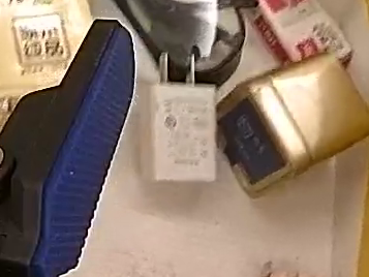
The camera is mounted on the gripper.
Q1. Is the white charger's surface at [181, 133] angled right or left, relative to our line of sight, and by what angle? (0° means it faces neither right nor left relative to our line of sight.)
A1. 16° right

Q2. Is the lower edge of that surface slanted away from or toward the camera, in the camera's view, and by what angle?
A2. 2° toward the camera

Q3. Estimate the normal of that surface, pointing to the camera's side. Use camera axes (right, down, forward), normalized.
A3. [0.28, -0.02, -0.96]

